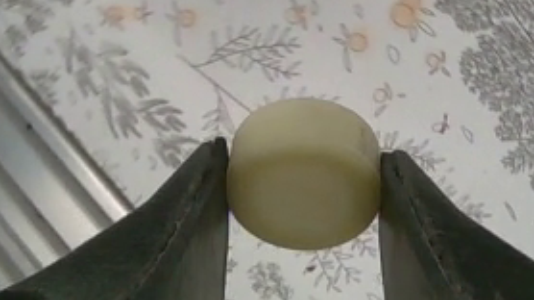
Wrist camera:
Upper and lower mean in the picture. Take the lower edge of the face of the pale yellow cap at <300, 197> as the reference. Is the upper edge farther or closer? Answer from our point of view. Closer.
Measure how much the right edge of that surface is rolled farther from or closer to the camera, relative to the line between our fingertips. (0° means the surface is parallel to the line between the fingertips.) 0 deg.
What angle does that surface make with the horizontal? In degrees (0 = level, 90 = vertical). 37 deg.
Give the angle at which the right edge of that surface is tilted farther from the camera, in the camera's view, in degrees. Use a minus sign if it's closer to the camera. -1
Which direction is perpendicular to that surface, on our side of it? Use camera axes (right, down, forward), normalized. [-0.05, 0.59, -0.81]
